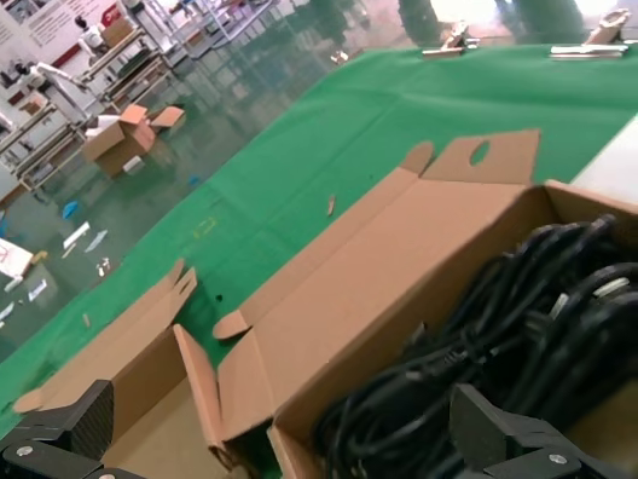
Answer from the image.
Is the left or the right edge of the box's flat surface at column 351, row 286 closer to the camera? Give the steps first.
Normal (right, down, forward): [-0.64, -0.72, -0.27]
Result: right
